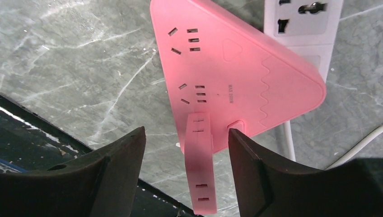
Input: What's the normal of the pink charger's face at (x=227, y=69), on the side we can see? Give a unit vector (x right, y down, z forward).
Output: [-0.18, 0.51, -0.84]
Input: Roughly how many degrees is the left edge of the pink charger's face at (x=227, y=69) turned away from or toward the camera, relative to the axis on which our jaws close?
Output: Away from the camera by 9°.
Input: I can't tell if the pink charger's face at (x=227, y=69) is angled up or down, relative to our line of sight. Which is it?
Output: Down.
